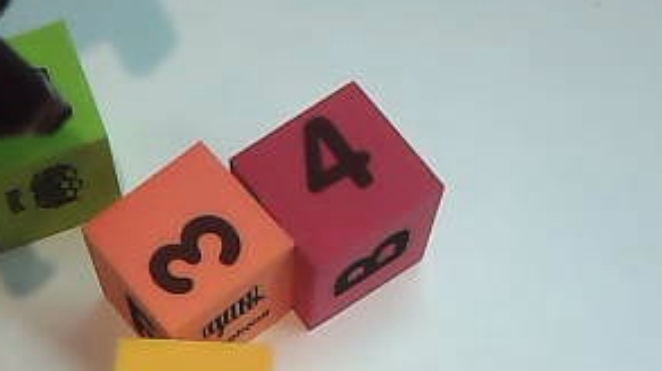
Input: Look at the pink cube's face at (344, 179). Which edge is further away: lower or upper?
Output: Upper.
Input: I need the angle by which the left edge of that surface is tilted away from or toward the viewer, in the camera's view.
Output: Toward by 4 deg.
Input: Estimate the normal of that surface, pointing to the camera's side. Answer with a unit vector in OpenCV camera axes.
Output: [0.05, -0.52, -0.86]
